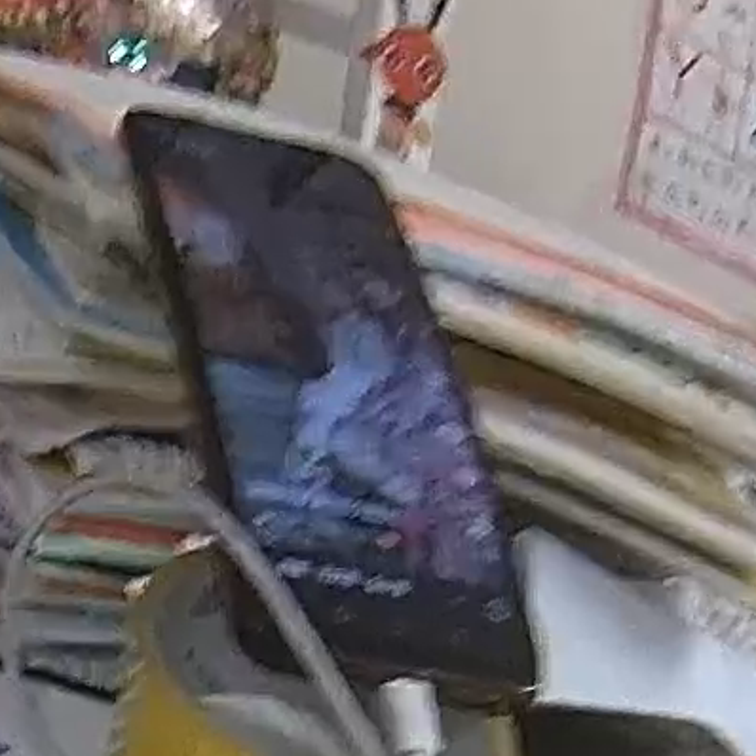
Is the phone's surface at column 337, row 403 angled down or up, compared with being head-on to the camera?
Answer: Up.
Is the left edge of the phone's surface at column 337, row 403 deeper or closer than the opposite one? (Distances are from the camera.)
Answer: Closer.
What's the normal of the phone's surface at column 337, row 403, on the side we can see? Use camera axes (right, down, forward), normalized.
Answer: (0.41, -0.64, -0.65)
